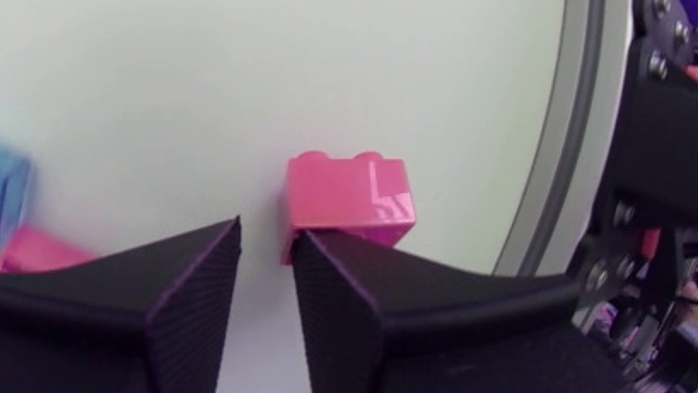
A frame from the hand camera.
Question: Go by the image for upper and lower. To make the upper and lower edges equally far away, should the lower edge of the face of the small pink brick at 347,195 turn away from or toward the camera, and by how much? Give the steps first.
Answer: Normal (right, down, forward): x=0.27, y=-0.28, z=-0.92
Result: turn it away from the camera by 17 degrees

